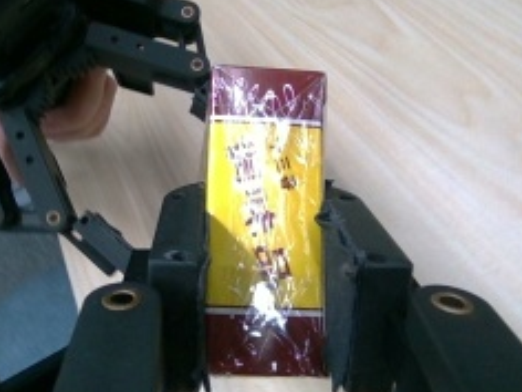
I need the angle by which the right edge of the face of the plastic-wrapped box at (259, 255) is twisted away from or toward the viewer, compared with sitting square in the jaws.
away from the viewer by 1 degree
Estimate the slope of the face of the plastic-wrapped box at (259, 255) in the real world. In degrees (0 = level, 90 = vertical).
30 degrees
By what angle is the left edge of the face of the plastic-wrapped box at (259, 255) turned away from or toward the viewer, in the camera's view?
toward the viewer by 7 degrees
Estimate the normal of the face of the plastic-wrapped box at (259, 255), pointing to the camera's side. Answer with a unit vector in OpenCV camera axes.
x=0.13, y=-0.19, z=-0.97
